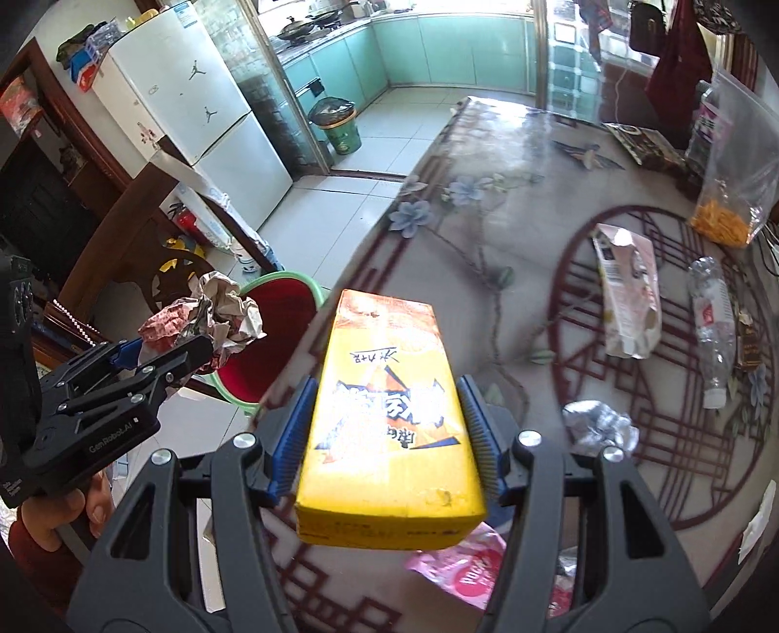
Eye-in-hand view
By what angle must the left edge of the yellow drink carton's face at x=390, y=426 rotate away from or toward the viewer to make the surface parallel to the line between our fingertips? turn it 8° away from the viewer
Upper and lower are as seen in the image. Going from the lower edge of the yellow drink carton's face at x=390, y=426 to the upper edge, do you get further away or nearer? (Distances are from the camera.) further away
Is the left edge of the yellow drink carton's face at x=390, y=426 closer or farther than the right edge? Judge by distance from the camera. closer
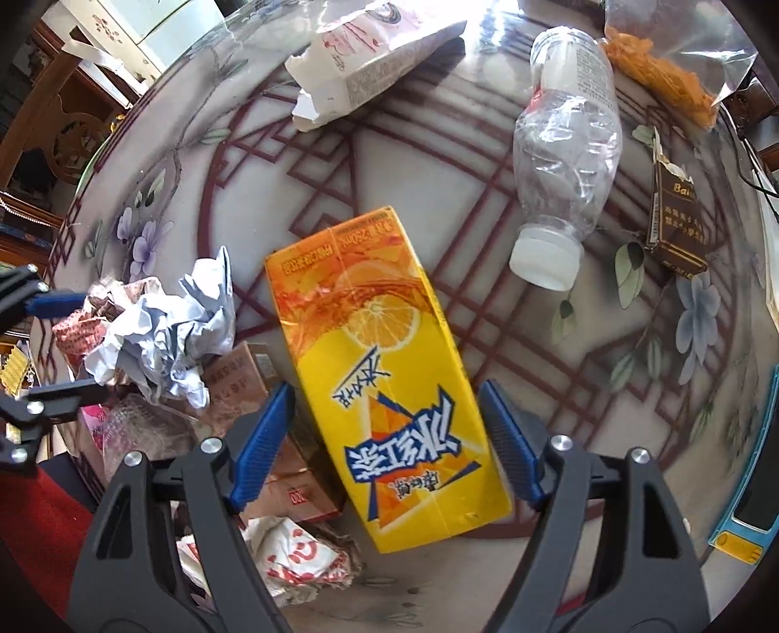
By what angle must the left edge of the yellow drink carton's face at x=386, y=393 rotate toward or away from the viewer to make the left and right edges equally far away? turn it 7° toward the viewer
